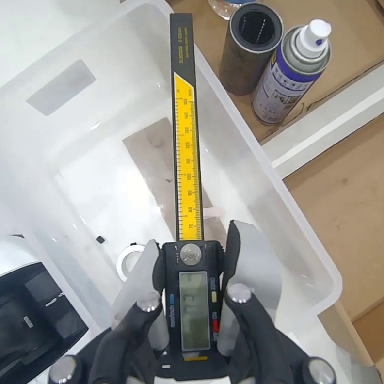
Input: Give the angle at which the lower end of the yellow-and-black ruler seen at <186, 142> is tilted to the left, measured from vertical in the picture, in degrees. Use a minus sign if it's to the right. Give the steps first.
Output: Ends: lower <190, 240>; upper <181, 12>
Result: -2
